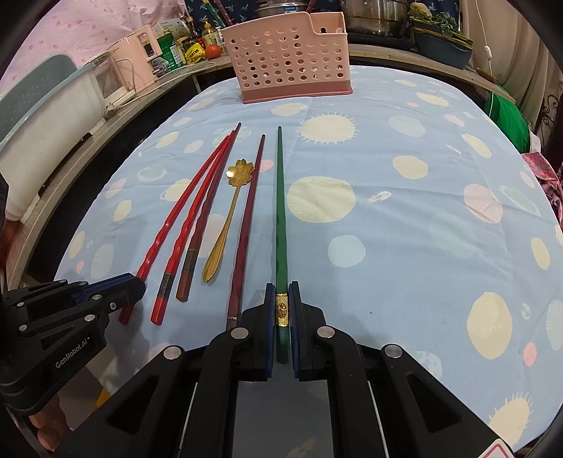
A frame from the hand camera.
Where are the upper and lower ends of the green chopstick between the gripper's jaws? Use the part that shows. (279, 126) and (283, 363)
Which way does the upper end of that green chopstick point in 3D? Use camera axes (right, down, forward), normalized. (-0.01, -0.78, 0.63)
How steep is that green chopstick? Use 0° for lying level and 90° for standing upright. 3°.
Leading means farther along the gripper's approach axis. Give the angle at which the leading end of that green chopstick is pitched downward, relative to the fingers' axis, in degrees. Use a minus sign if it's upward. -38
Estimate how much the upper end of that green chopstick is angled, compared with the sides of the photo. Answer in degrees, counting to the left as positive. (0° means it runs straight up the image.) 1
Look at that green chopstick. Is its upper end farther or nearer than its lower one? Farther.
